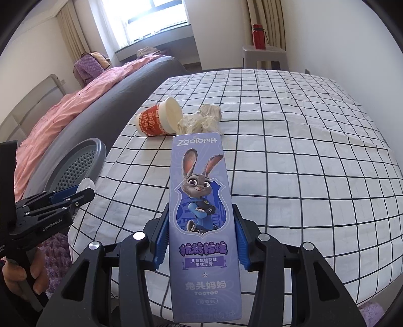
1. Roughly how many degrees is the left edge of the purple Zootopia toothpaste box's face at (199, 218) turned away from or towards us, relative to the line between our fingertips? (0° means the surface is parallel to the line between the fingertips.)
away by 3 deg
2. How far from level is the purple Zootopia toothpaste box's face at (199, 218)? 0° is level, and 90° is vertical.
11 deg
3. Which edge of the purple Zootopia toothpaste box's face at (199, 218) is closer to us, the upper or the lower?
lower
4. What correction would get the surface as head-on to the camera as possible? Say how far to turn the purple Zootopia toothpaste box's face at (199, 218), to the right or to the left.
turn it right by 4 deg
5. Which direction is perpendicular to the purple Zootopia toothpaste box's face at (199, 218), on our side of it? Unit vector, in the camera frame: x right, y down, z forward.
(-0.05, -0.56, -0.83)
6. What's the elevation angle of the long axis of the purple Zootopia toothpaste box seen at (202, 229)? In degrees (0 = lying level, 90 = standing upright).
6 deg
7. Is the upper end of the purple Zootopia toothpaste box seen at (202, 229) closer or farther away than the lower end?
farther away
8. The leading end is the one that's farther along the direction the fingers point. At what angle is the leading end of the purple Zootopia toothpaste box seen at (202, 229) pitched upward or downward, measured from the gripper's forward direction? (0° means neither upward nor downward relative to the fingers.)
up by 42 deg
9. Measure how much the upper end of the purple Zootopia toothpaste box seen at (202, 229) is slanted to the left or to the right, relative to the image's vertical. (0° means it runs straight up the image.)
left by 4 deg
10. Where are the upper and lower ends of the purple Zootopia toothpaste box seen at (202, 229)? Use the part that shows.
(196, 133) and (209, 322)
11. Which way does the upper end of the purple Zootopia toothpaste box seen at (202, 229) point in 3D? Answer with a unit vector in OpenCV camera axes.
(-0.06, -0.82, 0.57)
